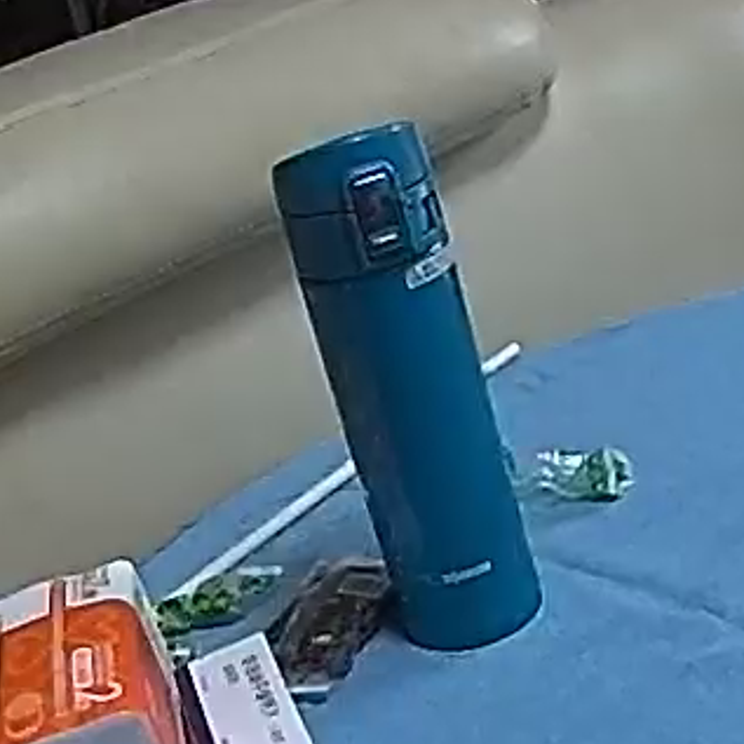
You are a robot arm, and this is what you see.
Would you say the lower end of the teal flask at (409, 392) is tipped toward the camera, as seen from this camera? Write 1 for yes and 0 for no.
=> 0
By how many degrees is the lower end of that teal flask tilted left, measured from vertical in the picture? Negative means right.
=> -15
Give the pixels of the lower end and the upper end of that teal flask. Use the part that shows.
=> (480, 648) and (342, 135)
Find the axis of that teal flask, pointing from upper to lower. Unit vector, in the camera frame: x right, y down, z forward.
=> x=0.25, y=0.89, z=0.38
